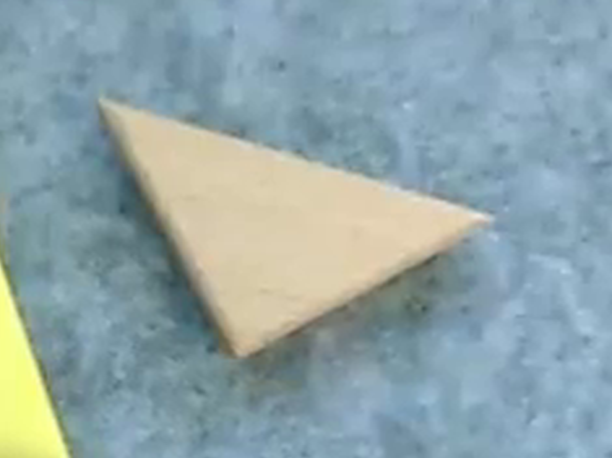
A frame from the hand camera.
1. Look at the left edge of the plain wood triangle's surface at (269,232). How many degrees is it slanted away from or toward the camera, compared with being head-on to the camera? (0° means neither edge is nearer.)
toward by 7°
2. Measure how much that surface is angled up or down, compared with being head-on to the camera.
up by 13°
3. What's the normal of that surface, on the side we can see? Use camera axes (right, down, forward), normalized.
(0.15, -0.22, -0.96)
